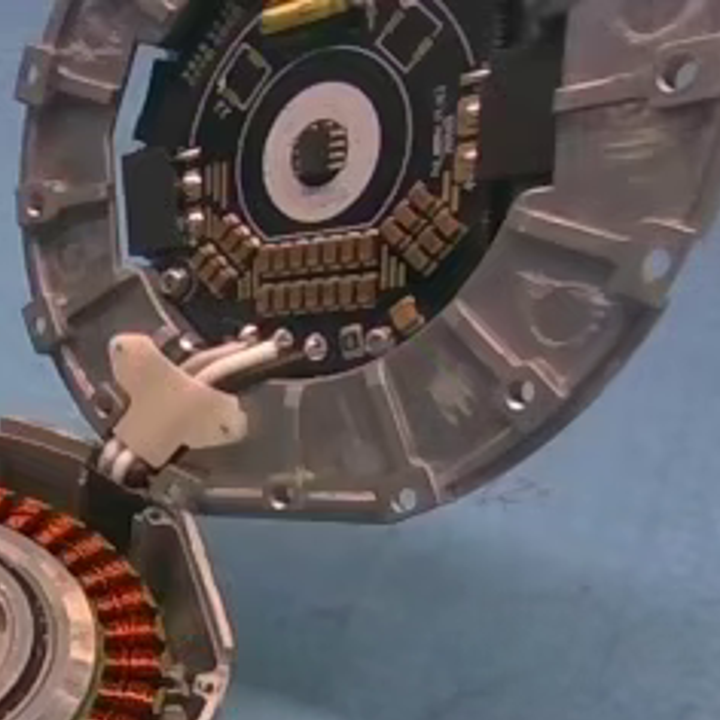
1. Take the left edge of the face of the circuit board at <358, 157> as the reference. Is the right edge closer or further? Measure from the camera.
closer
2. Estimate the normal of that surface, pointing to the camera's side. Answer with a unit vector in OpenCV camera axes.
[-0.43, -0.04, -0.90]
